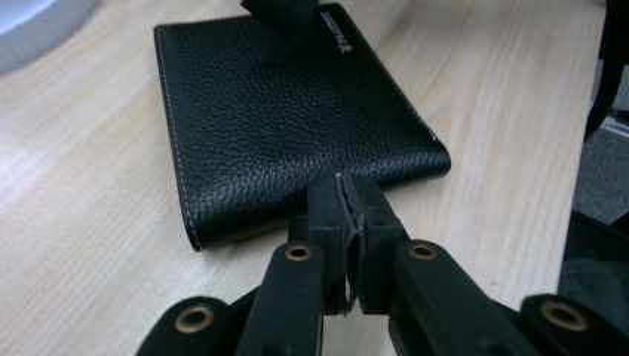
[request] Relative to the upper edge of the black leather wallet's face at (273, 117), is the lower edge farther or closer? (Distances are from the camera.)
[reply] closer
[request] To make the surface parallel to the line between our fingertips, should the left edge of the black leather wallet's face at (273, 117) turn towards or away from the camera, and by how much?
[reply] turn it 3° away from the camera
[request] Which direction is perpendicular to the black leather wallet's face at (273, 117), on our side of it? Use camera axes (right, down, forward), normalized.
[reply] [0.05, -0.50, -0.86]
